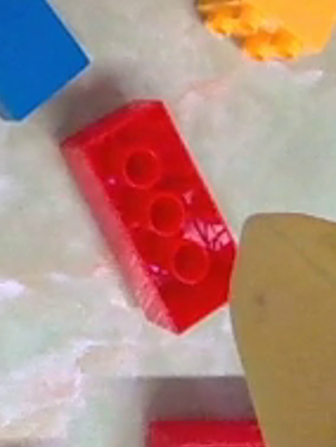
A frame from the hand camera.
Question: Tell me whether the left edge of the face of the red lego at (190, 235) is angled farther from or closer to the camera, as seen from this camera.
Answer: closer to the camera

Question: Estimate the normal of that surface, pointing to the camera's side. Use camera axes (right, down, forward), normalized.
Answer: x=0.36, y=0.09, z=-0.93

